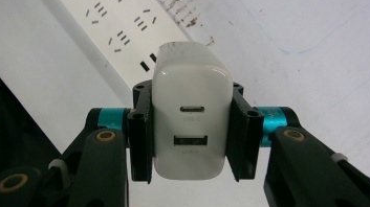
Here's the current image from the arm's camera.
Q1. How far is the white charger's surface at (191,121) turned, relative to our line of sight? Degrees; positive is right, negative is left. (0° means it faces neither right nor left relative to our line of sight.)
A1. 7

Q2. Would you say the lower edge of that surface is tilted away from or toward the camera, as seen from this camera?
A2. Away.

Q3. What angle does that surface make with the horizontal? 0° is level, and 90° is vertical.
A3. 15 deg.

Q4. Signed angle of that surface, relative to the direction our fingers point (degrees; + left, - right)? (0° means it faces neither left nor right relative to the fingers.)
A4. 1

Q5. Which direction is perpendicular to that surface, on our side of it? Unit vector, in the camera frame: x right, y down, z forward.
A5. (0.08, 0.36, -0.93)

